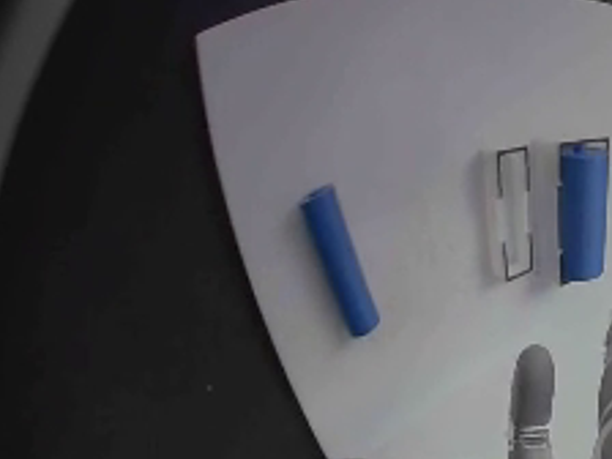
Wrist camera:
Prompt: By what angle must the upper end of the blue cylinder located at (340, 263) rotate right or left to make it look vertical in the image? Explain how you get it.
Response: Ends: upper (315, 190); lower (367, 332)
Result: turn it right by 20 deg

